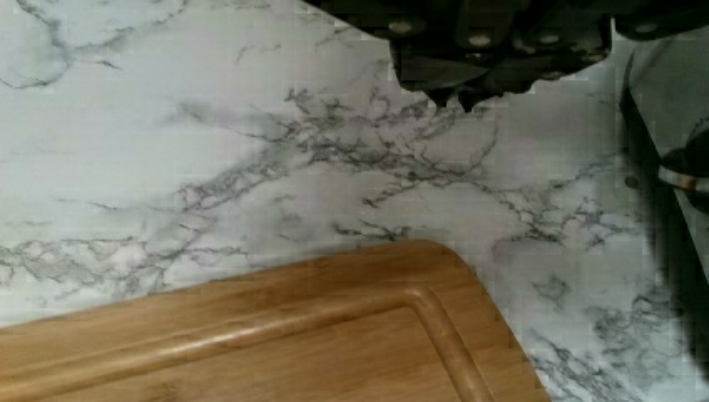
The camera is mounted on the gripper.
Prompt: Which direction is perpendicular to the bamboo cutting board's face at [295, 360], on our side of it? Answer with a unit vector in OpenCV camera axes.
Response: x=0.04, y=-0.45, z=-0.89

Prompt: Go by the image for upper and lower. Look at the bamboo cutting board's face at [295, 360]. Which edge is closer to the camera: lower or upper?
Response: The lower edge.

